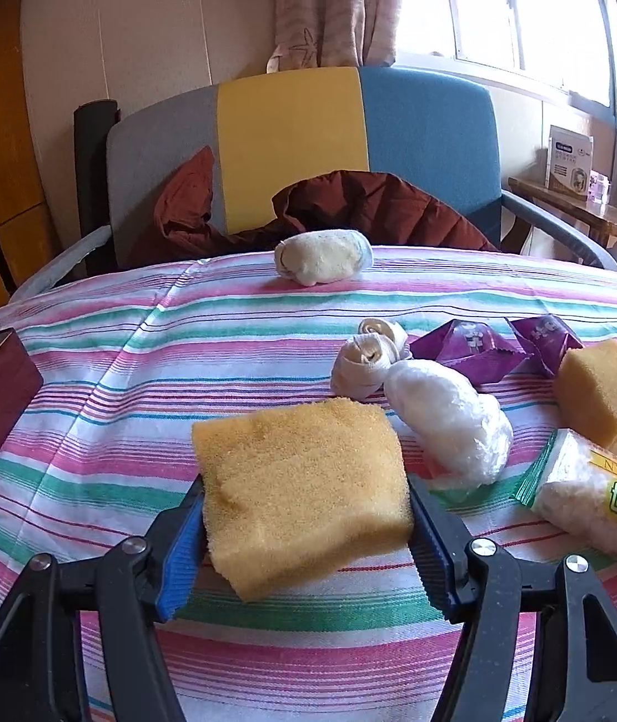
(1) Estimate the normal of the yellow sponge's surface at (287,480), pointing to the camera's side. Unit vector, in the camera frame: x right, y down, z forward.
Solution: x=-0.08, y=-0.79, z=-0.60
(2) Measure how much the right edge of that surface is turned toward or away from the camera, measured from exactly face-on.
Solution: 8 degrees toward
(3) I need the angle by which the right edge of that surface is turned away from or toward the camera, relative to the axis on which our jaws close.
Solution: 5 degrees toward
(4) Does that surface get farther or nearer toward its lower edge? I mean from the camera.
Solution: nearer
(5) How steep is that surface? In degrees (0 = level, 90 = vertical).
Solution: 1 degree
